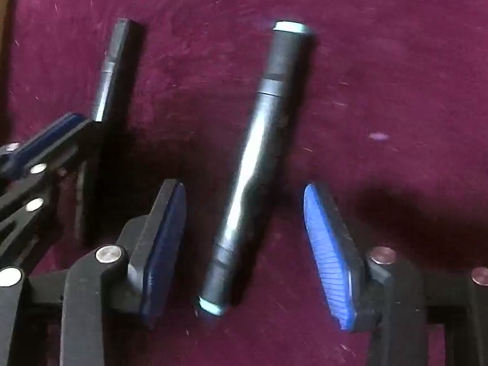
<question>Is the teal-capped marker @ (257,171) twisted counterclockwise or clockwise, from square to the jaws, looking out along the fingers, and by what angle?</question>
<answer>clockwise by 17°</answer>
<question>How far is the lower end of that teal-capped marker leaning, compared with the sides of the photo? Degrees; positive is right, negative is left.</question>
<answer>-16</answer>
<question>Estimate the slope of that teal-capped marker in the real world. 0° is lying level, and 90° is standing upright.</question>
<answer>0°</answer>
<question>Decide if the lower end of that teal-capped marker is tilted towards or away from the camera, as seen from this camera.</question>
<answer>away</answer>
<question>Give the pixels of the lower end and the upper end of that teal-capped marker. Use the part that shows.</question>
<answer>(212,318) and (298,23)</answer>
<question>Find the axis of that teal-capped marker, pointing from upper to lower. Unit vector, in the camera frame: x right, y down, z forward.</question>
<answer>[-0.27, 0.95, 0.16]</answer>
